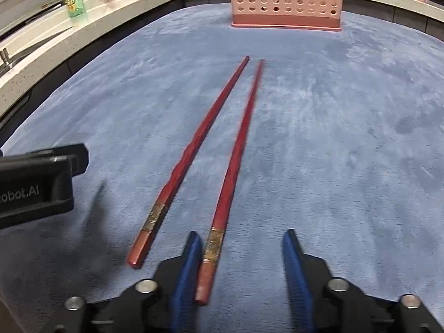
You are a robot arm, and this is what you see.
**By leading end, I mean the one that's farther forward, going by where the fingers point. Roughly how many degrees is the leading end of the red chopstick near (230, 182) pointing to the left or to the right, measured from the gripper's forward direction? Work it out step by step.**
Ends: upper (262, 59); lower (199, 304)
Axis, lower to upper (right, down, forward): (0.22, -0.74, 0.63)
Fingers: (0.08, -0.21, 0.97)
Result: 12° to the right.

